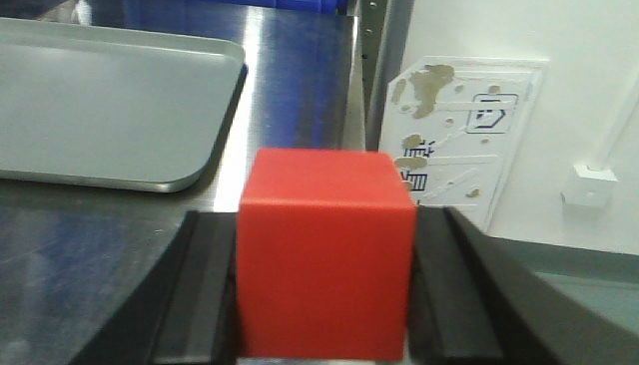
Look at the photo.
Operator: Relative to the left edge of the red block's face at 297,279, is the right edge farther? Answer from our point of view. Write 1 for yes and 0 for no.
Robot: 1
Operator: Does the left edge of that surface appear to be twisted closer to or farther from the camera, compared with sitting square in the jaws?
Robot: closer
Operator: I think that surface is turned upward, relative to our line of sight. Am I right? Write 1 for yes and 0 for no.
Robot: 0
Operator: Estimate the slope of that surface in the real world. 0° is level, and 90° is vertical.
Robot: 72 degrees
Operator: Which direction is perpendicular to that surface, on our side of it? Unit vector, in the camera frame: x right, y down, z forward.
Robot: (0.20, 0.44, -0.88)
